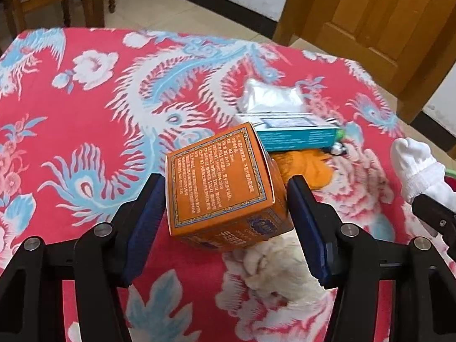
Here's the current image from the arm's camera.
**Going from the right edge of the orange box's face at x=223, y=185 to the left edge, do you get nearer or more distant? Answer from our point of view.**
more distant

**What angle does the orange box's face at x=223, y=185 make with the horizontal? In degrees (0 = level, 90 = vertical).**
34 deg

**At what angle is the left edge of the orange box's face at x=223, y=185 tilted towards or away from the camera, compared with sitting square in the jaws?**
23 deg away from the camera

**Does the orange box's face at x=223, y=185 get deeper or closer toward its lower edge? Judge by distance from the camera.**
closer

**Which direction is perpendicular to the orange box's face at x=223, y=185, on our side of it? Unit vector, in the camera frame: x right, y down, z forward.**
(-0.38, -0.46, -0.81)

